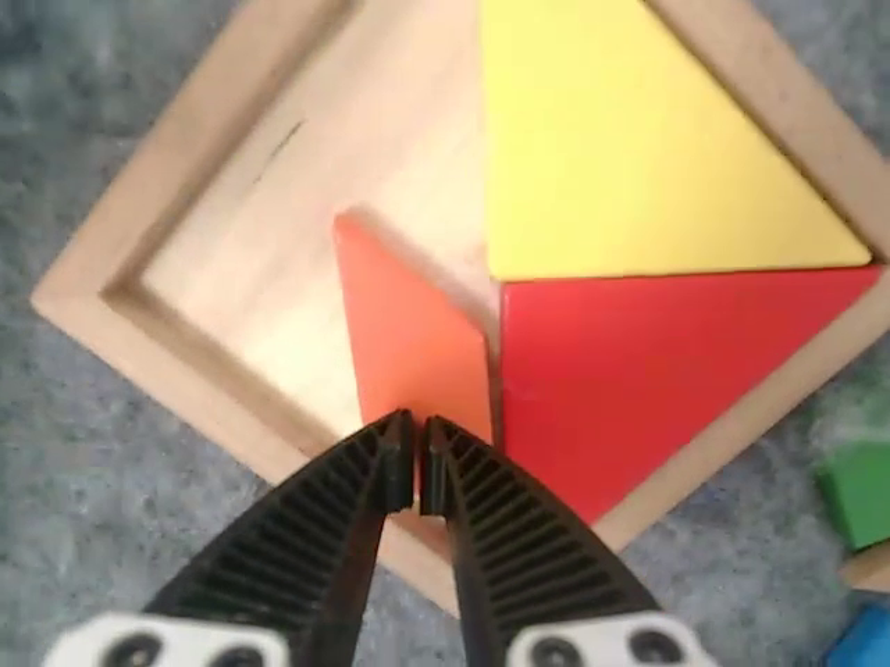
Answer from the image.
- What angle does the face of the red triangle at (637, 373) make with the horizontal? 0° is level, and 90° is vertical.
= 3 degrees
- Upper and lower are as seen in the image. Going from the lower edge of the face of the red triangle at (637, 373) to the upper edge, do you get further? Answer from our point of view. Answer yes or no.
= no
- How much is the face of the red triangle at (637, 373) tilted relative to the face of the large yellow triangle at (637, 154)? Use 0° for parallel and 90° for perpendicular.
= 1 degree
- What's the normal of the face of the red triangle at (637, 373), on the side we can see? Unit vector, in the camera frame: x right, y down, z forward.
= [-0.01, 0.31, -0.95]
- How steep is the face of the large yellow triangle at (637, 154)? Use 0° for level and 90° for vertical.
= 2 degrees
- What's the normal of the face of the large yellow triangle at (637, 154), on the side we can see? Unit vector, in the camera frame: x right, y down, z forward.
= [-0.03, 0.30, -0.95]
